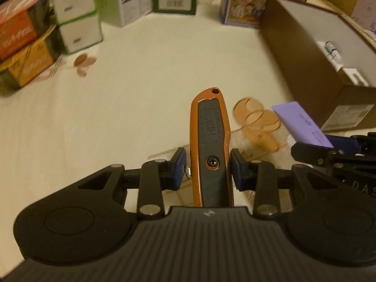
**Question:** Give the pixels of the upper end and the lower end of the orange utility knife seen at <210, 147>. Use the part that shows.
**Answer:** <207, 87> and <213, 207>

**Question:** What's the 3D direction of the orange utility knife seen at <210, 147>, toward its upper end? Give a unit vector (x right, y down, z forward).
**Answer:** x=0.01, y=-0.91, z=0.41

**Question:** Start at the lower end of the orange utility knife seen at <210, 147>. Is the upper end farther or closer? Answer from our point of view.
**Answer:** farther

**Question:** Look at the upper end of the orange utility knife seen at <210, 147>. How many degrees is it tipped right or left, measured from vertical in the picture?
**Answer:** 3° left

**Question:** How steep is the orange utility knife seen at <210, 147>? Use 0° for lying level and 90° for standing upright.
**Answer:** 5°

